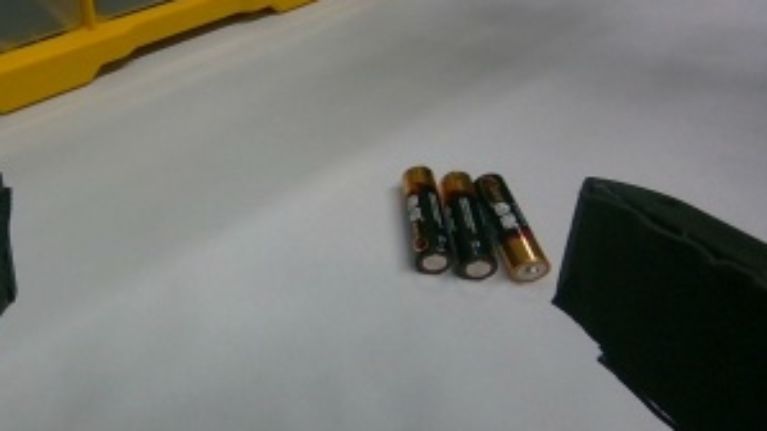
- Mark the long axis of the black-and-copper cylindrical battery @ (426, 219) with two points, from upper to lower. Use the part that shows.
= (415, 167) and (436, 273)
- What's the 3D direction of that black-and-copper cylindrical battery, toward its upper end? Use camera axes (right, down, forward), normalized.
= [-0.09, -0.76, 0.65]
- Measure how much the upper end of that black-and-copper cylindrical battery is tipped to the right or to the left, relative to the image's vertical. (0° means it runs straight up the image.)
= to the left by 11 degrees
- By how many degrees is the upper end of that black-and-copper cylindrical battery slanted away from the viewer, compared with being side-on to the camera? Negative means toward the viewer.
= 40
